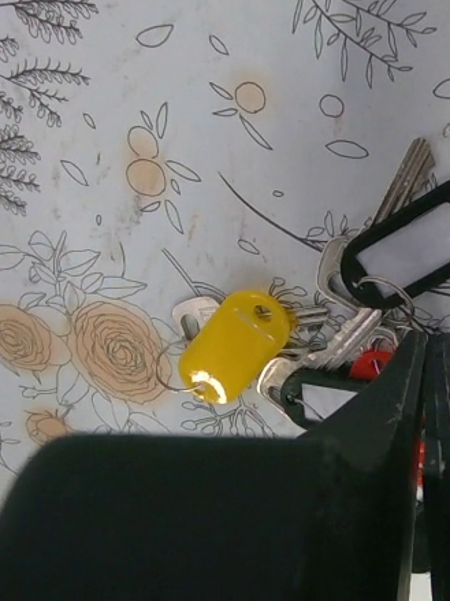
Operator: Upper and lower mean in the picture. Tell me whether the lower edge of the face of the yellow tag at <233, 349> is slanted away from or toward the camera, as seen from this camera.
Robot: Away
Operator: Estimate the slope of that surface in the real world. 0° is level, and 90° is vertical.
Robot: 4°
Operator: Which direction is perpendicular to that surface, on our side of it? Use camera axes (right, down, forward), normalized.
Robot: [-0.45, 0.40, -0.80]
